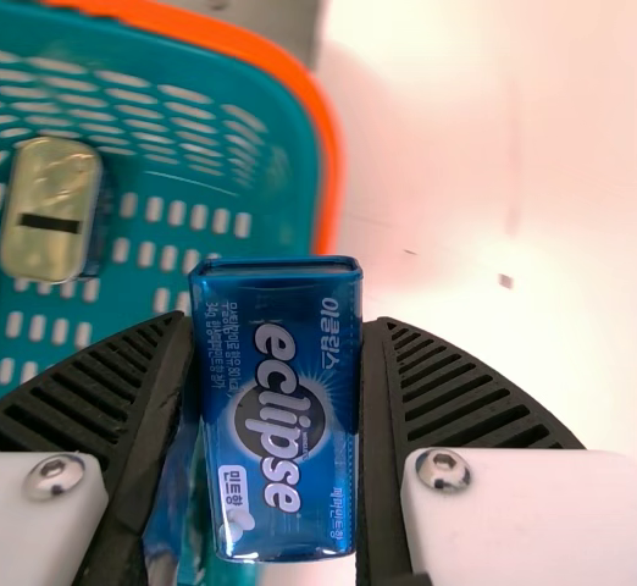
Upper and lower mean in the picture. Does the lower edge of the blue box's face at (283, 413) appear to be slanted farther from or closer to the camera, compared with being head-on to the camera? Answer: farther
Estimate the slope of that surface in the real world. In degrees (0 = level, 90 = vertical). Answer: 12 degrees
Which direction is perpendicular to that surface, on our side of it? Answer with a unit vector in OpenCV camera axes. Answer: x=0.01, y=0.21, z=-0.98
